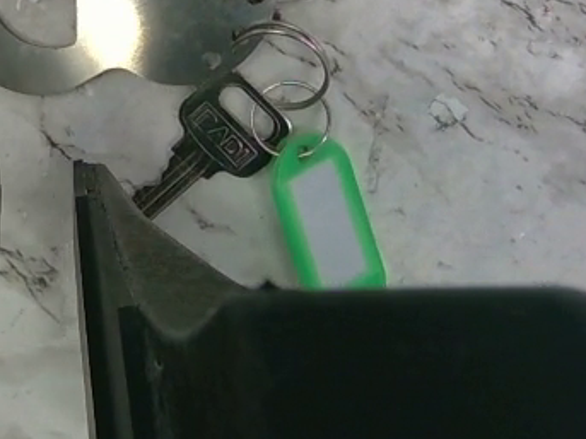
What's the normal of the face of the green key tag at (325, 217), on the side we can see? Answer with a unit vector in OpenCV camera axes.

(0.12, 0.37, -0.92)

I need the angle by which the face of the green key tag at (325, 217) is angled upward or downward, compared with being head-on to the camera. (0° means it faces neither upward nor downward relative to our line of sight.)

22° downward

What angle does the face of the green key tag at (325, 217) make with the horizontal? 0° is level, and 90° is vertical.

4°

